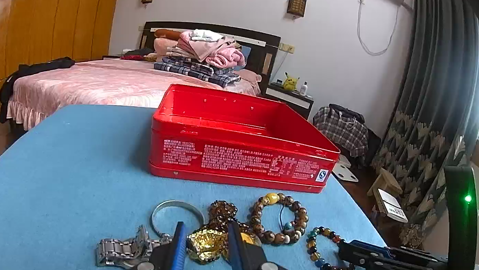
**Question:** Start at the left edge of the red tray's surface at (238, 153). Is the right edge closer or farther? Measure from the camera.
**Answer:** farther

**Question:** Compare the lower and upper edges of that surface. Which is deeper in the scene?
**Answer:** lower

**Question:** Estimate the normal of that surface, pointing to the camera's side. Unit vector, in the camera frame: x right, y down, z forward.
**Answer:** [0.20, 0.38, -0.90]

